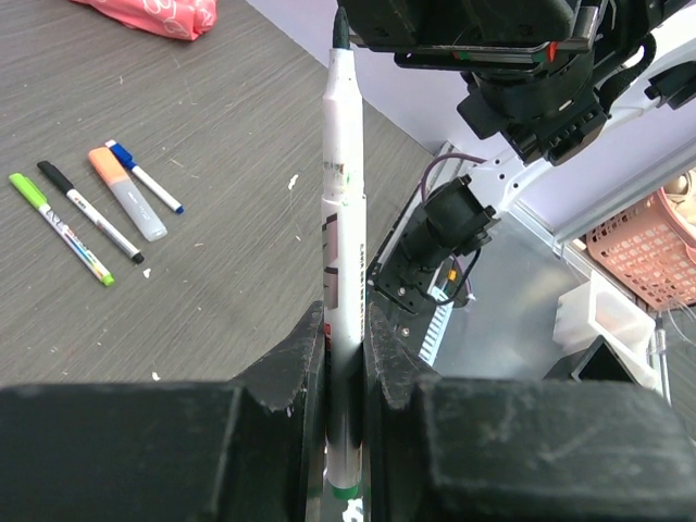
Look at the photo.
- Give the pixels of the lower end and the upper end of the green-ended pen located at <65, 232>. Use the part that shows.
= <111, 284> and <13, 173>
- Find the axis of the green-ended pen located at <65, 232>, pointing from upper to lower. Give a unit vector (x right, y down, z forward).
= (0.68, 0.73, -0.05)
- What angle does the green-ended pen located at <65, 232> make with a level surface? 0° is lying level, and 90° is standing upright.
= 0 degrees
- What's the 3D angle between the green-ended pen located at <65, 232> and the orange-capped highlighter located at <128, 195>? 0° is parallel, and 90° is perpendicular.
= 6 degrees
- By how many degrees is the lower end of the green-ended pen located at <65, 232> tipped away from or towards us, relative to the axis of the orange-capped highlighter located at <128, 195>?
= 2 degrees towards
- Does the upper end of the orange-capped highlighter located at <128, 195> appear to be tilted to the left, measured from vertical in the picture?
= Yes
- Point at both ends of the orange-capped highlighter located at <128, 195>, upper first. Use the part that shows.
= <95, 148> and <159, 239>
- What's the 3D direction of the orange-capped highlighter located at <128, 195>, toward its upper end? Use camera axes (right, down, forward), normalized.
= (-0.59, -0.80, 0.06)
